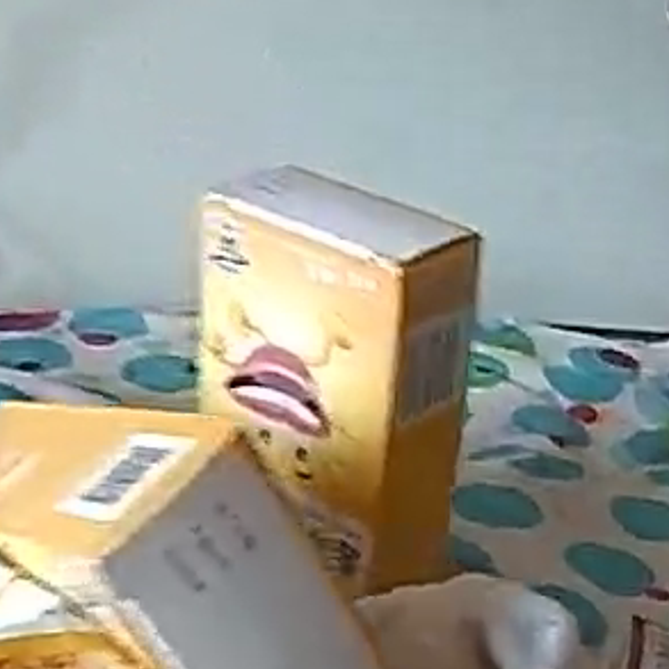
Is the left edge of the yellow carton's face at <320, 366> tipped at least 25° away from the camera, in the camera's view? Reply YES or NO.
YES

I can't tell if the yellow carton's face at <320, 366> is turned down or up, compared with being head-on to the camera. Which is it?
down

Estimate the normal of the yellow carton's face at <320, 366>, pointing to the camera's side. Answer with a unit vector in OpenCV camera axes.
[-0.61, 0.27, -0.74]

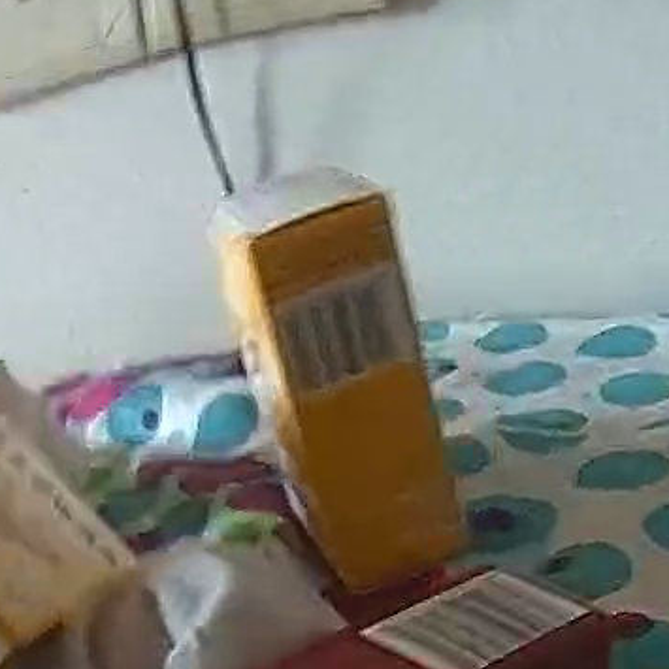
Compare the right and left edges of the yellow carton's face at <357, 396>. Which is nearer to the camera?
left

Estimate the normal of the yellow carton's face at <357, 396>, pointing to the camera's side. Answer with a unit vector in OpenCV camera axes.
[0.23, 0.26, -0.94]

